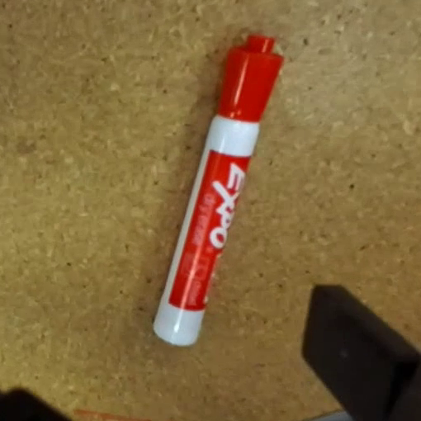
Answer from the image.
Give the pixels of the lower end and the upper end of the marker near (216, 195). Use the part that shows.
(170, 343) and (265, 36)

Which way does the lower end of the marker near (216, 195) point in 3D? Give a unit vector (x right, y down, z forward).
x=-0.27, y=0.92, z=0.29

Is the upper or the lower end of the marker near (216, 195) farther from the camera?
lower

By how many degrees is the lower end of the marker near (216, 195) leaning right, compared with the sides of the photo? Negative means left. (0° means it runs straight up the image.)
-17

